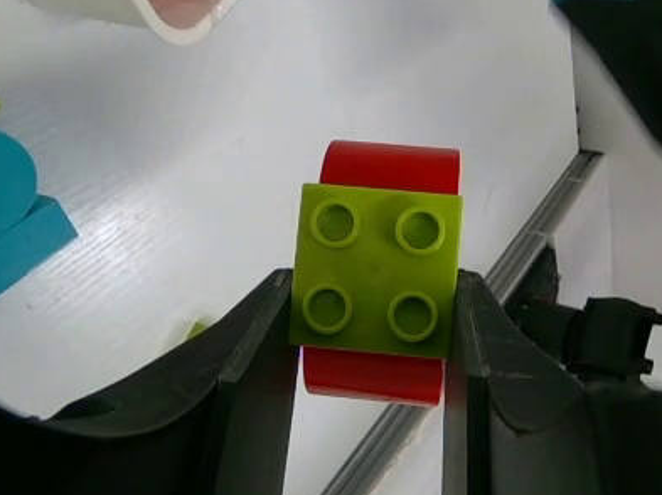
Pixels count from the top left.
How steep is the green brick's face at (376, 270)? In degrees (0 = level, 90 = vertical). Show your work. Normal (right, down, forward): (-0.12, -0.04, -0.99)
Up: (0.76, 0.17, -0.63)
Result: 58°
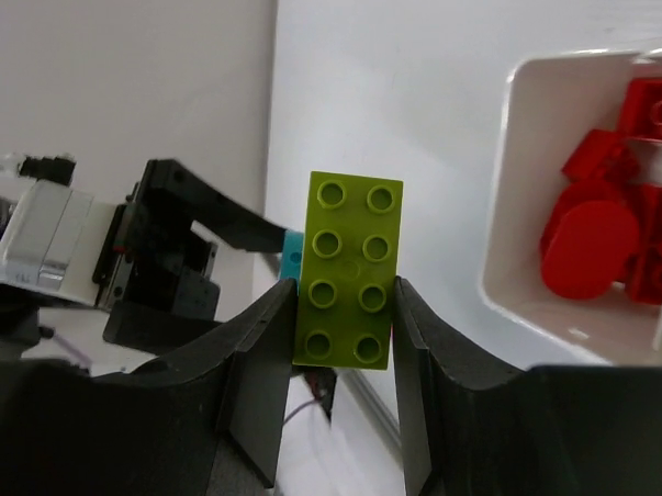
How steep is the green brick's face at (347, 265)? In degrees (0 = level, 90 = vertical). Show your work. Normal (right, down, forward): (-0.01, -0.10, -1.00)
Up: (-0.89, 0.12, -0.44)
Result: 64°
